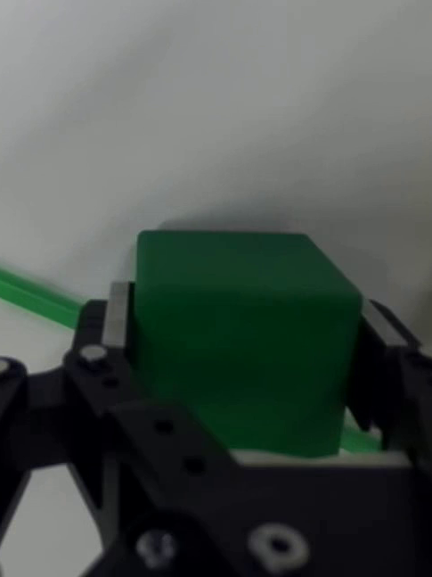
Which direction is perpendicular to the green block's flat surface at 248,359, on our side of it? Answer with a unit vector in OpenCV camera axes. [0.09, 0.38, -0.92]
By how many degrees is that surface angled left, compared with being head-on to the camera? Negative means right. -8
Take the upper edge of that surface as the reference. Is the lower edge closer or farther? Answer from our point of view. Farther
